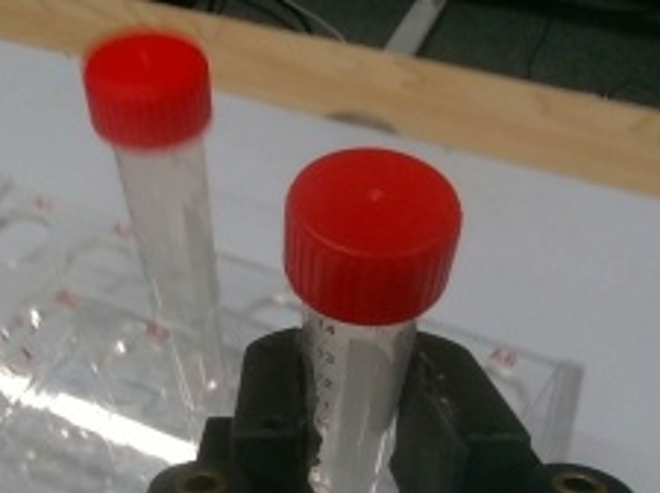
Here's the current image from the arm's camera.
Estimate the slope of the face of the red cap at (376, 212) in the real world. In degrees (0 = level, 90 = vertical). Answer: 3°
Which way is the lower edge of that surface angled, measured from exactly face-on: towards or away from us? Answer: Towards
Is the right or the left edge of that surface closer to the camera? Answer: Left
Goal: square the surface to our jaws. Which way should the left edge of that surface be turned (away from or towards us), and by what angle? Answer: Turn it away from us by 2°
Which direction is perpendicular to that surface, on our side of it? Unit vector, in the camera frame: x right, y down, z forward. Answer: x=0.10, y=-0.68, z=-0.73
